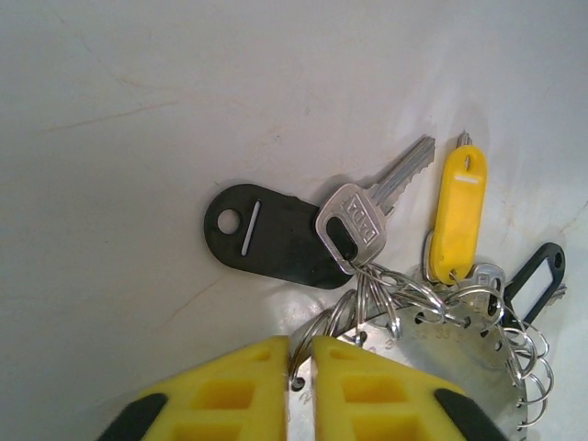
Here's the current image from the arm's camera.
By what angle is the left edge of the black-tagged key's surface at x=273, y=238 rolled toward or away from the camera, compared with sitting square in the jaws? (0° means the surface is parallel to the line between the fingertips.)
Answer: toward by 25 degrees
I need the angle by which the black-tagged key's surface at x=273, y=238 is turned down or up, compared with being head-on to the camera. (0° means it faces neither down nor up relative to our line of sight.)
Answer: down by 11 degrees
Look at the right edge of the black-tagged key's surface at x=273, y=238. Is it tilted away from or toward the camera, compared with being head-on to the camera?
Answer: away
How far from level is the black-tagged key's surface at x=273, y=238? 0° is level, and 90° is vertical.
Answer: 2 degrees
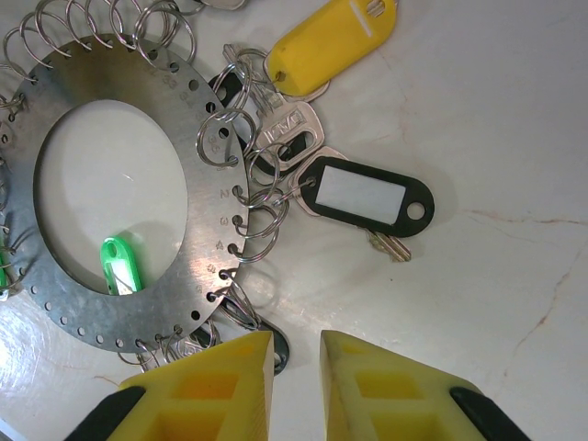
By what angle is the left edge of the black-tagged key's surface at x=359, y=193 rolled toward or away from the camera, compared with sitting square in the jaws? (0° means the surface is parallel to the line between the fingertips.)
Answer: away by 14 degrees
